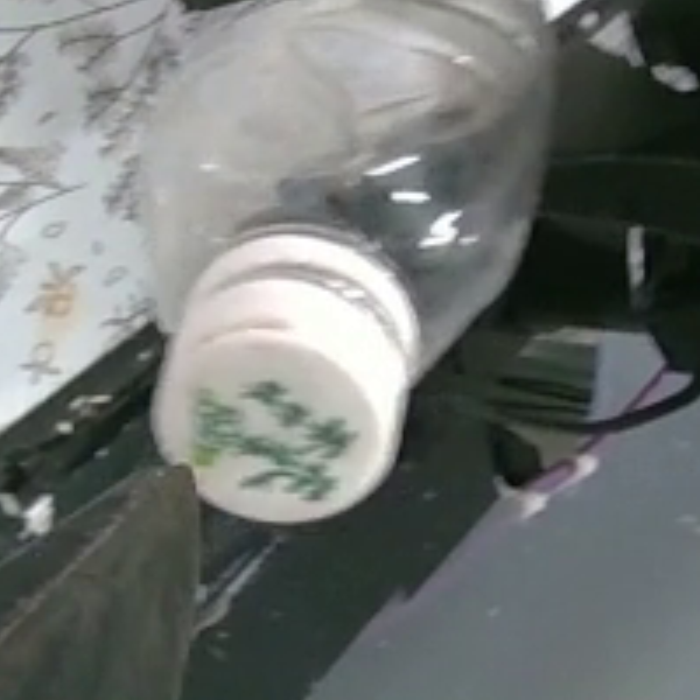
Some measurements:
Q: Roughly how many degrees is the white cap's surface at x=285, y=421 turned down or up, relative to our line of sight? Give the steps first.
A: Normal (right, down, forward): [-0.11, 0.45, -0.88]
Result: down by 30 deg
